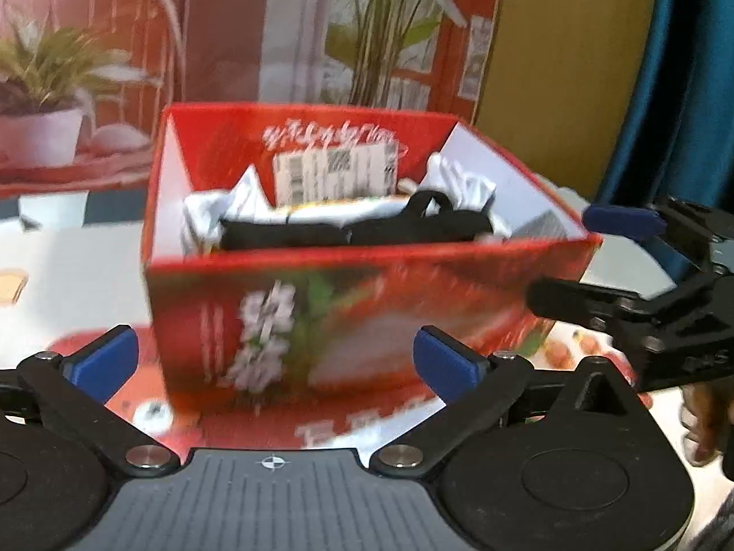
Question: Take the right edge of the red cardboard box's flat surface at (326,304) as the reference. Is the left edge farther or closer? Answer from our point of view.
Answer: Closer

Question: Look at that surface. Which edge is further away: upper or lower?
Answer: Lower

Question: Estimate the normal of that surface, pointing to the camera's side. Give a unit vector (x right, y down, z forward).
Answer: x=0.32, y=0.64, z=-0.70

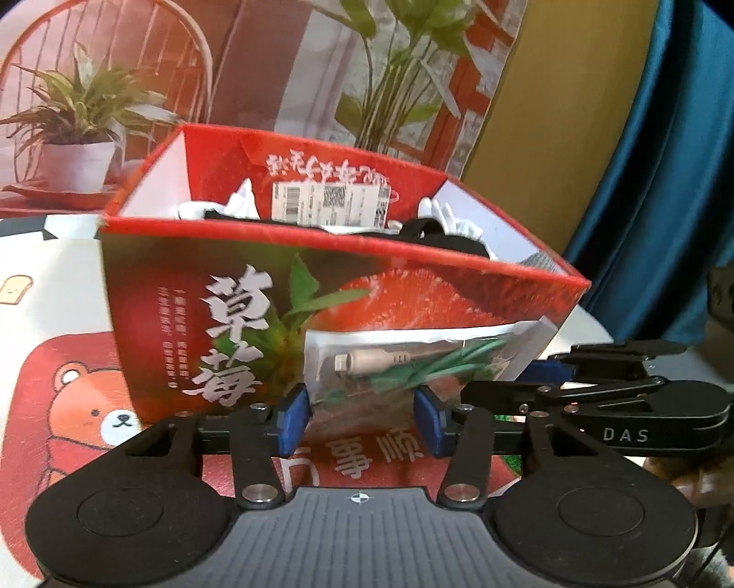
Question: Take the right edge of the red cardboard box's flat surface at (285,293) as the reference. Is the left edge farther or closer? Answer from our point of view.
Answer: Closer

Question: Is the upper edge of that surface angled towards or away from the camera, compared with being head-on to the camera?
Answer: Towards

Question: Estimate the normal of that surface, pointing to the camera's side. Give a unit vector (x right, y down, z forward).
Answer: x=0.32, y=0.59, z=-0.74

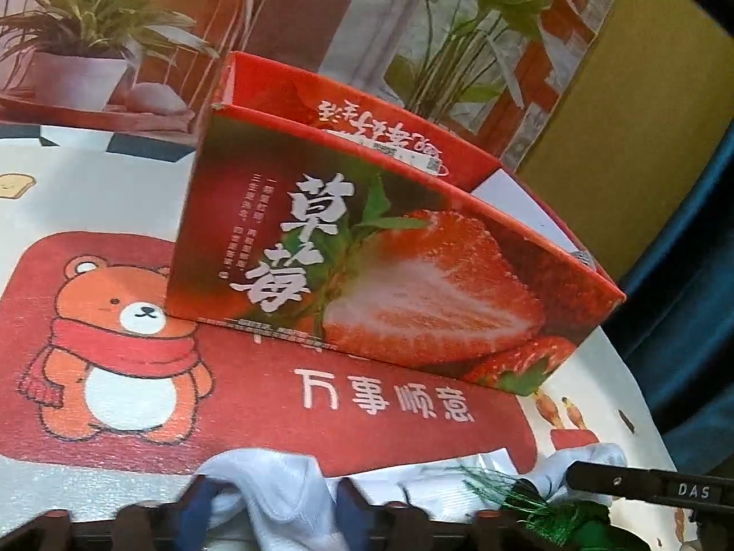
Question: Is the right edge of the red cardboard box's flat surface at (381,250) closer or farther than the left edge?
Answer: Farther

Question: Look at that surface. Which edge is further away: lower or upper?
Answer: Lower

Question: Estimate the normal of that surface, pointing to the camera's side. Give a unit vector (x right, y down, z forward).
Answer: x=0.19, y=0.60, z=-0.78

